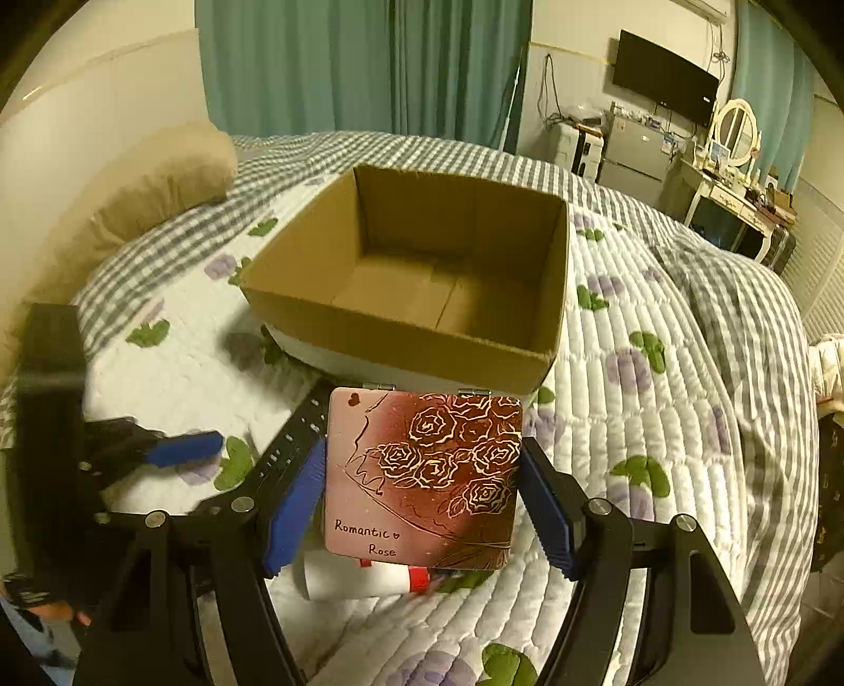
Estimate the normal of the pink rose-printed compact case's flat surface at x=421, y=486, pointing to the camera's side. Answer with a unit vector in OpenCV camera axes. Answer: [-0.08, -0.29, -0.95]
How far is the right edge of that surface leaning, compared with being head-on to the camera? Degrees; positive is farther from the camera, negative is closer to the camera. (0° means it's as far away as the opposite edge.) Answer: -5
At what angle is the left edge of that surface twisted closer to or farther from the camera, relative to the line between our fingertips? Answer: 5° farther from the camera
